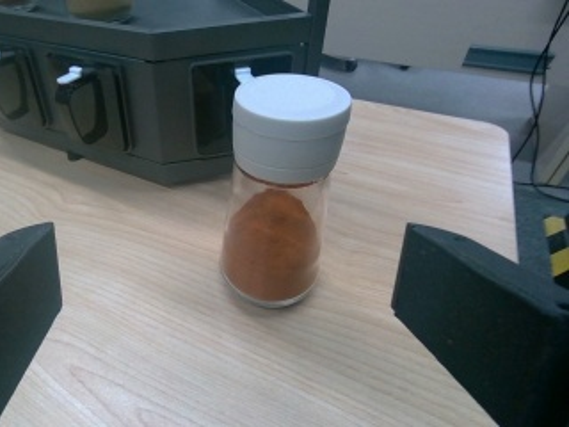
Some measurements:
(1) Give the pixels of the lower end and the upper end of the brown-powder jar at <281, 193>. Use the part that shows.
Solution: <269, 307> and <293, 75>
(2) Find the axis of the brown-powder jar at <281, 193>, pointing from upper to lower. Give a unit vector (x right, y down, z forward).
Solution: x=-0.09, y=0.82, z=0.56
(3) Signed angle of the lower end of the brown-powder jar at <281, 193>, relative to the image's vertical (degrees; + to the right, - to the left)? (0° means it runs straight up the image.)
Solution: -6
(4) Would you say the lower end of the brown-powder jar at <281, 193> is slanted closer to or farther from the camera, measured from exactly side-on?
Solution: Farther from the camera.
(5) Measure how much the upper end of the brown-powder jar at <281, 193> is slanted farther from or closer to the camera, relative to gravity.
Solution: 3 deg farther from the camera.
